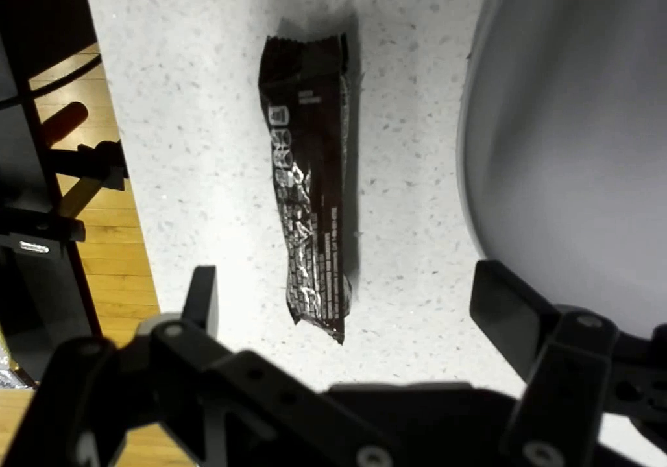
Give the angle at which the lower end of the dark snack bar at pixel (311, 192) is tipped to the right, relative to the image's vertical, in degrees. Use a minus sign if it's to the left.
4

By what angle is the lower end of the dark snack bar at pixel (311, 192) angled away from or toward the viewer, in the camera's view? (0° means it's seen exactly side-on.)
27° away from the viewer.

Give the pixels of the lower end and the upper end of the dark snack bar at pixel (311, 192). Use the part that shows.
(321, 343) and (301, 34)

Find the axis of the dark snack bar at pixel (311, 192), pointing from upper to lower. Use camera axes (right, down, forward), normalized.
[0.03, 0.87, 0.50]

